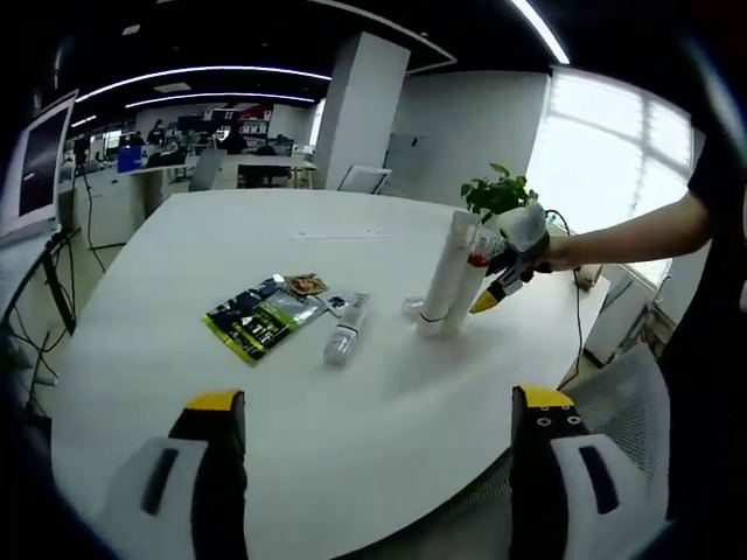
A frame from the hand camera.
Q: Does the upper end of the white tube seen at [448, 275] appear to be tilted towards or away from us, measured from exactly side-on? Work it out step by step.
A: Ends: upper [467, 212]; lower [425, 336]
Axis, lower to upper (right, down, forward): (0.16, -0.86, -0.49)
Result: towards
